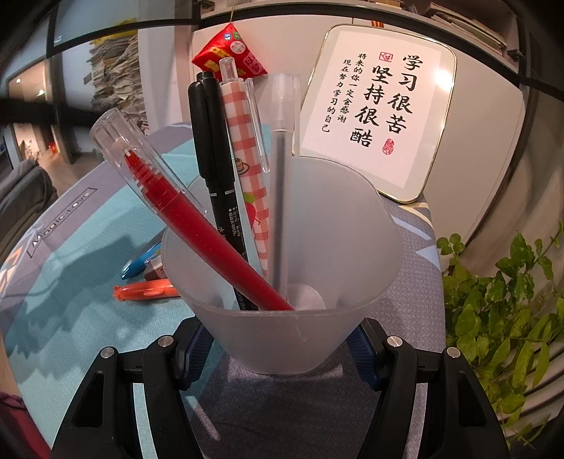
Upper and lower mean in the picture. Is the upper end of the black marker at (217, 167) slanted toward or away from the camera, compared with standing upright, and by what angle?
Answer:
23 degrees away
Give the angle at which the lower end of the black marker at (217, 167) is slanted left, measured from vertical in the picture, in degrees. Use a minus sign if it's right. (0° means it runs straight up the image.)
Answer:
-11
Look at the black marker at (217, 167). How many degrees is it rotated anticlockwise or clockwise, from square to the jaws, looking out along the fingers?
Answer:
8 degrees anticlockwise
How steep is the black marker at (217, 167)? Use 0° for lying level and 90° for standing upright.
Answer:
67 degrees
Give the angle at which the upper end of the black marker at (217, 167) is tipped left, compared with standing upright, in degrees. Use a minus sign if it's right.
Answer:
3
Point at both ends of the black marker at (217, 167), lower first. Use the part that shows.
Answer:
(239, 264) and (202, 72)
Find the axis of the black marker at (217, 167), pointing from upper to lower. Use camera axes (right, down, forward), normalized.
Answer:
(0.14, 0.92, 0.36)
